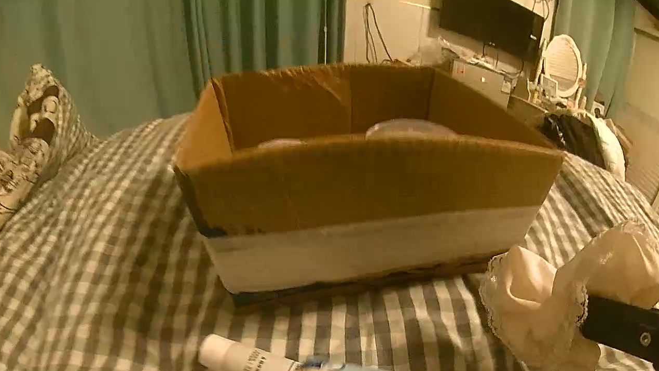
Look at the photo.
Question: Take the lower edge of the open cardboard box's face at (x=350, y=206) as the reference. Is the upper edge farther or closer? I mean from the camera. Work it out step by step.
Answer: Normal (right, down, forward): [0.24, 0.50, -0.83]
Result: closer

